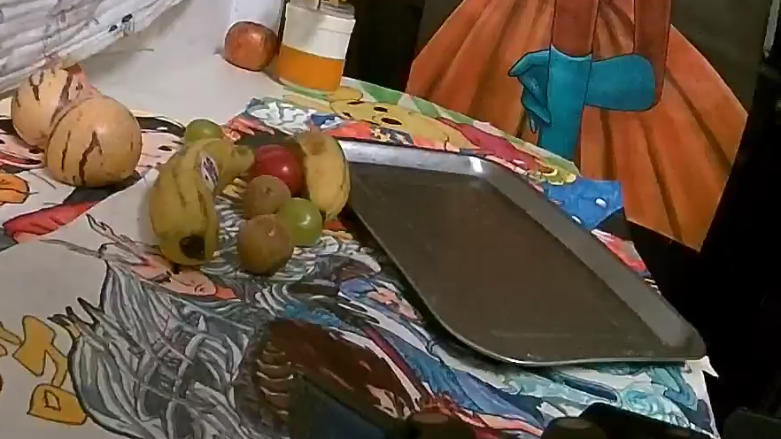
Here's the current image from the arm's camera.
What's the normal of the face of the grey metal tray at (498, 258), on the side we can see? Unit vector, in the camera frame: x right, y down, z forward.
(0.27, -0.90, -0.34)

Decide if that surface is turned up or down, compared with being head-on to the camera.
up

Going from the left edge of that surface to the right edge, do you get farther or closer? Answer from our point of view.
farther

